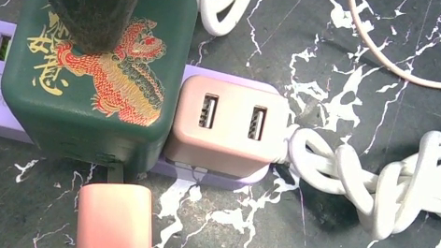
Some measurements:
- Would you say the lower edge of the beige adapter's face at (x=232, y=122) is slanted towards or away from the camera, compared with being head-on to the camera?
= Towards the camera.
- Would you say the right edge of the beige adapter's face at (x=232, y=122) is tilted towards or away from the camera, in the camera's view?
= Away from the camera.
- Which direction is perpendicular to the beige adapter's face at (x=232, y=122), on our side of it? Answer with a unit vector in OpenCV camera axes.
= (0.24, -0.25, -0.94)
